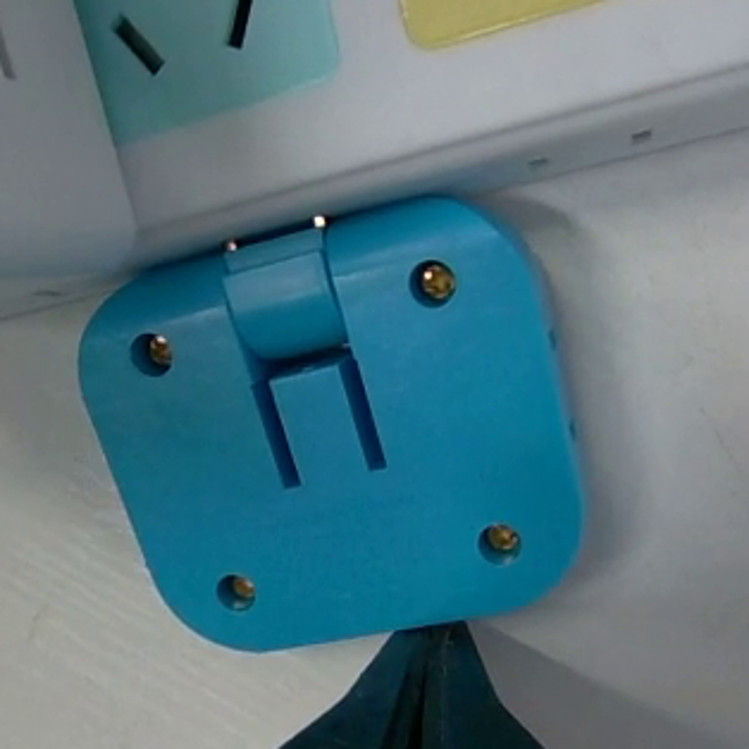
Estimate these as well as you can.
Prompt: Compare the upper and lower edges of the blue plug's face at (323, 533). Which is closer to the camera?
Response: the upper edge

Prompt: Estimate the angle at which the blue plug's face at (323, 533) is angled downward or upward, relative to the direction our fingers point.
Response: upward by 28 degrees

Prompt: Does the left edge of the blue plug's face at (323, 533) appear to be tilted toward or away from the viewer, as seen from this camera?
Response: away from the viewer

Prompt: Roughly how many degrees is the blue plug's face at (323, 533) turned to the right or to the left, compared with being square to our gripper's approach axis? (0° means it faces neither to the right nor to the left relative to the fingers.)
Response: to the left by 8 degrees

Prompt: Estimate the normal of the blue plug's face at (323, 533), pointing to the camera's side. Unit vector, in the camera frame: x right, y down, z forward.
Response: [-0.22, 0.23, -0.95]

